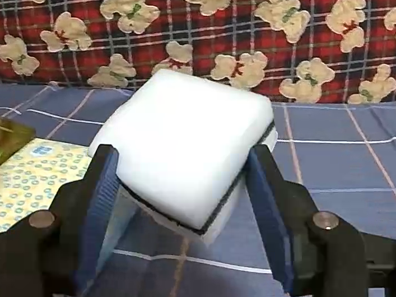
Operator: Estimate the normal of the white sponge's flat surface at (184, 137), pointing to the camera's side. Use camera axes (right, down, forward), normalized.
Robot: (-0.20, -0.56, -0.80)
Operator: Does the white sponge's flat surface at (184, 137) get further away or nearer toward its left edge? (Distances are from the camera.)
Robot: Further away
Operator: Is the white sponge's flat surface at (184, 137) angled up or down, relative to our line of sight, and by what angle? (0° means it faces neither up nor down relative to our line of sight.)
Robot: 37 degrees up
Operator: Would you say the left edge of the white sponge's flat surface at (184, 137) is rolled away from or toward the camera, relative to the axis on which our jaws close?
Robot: Away
